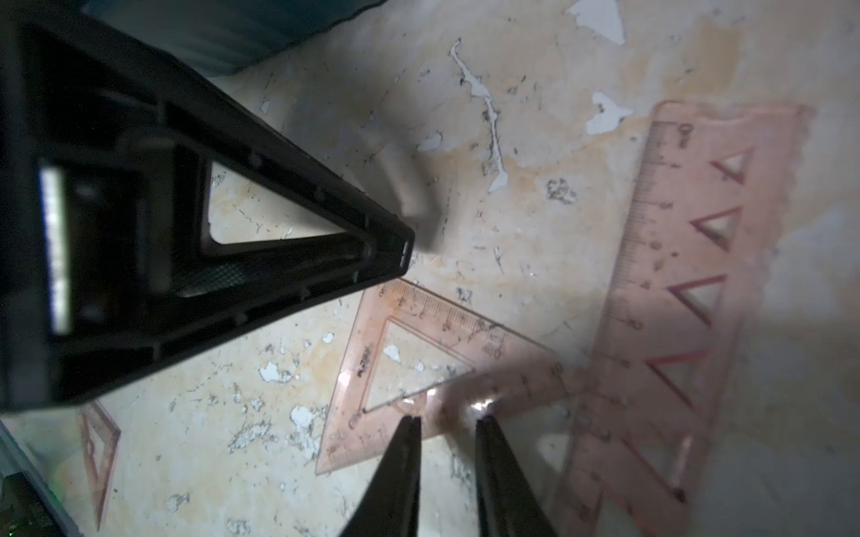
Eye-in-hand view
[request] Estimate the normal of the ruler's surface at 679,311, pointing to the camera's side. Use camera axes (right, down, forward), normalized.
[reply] x=-0.48, y=-0.03, z=-0.88
